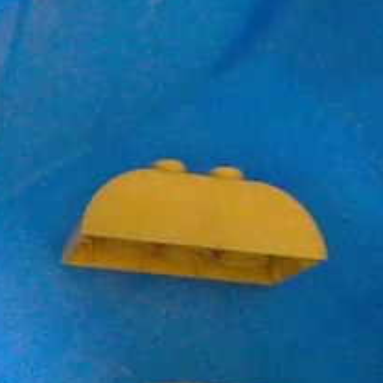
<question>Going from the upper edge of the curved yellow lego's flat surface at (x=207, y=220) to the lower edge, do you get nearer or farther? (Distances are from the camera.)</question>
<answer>nearer</answer>
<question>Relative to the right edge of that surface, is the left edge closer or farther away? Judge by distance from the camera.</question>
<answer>closer</answer>
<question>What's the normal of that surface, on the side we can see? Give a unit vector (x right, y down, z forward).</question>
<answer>[0.31, -0.31, -0.90]</answer>
